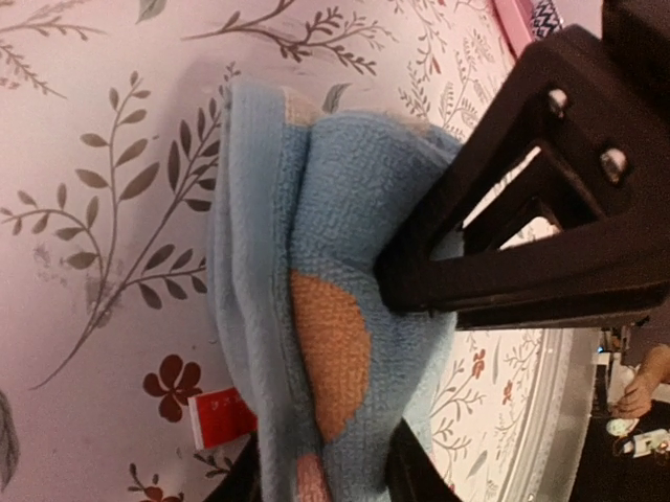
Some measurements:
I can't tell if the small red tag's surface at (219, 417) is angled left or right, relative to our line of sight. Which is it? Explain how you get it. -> Normal (right, down, forward): [0.65, -0.07, -0.76]
Result: right
